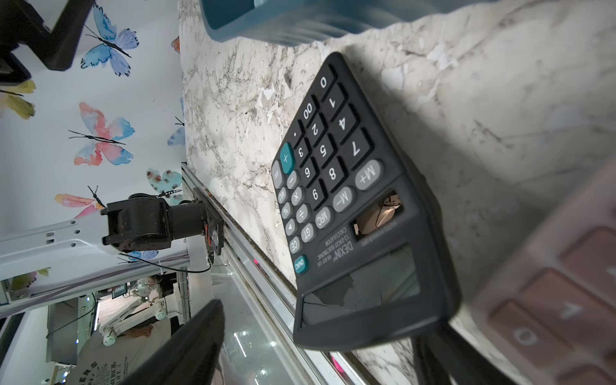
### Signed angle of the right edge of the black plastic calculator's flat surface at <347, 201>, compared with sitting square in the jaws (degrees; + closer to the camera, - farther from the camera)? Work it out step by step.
Normal (right, down, forward): (-0.83, -0.03, -0.55)
Line between the fingertips: (1.00, 0.01, -0.01)
Result: 56

